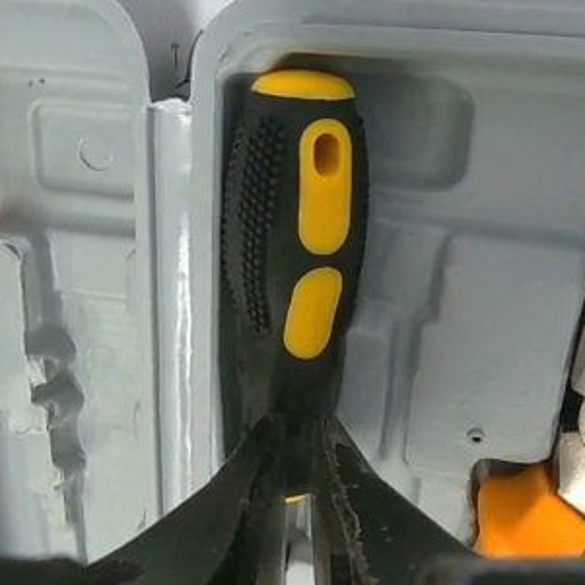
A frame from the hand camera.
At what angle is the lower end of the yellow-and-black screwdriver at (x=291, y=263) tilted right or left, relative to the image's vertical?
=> 3 degrees left
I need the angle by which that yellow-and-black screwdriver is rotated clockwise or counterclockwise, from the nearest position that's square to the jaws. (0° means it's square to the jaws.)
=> 4 degrees clockwise
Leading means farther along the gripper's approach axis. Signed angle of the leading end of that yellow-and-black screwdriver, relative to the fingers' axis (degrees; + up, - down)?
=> 64
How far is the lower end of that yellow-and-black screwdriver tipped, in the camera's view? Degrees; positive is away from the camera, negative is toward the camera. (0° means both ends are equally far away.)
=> 20
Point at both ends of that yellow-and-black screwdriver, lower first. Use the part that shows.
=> (x=282, y=449) and (x=300, y=70)
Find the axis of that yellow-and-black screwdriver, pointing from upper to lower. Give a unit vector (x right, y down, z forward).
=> x=-0.05, y=0.93, z=0.36
